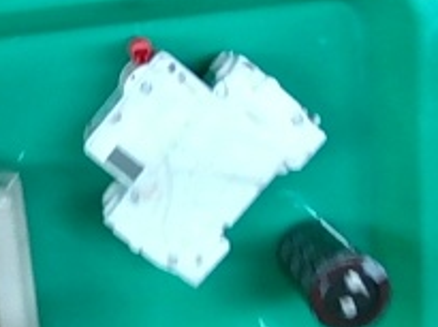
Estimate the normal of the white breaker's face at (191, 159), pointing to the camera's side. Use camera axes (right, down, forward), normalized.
[0.18, 0.20, -0.96]
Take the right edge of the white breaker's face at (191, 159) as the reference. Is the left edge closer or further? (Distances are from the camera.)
closer
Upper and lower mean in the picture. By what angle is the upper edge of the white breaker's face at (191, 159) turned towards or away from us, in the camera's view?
towards by 11°
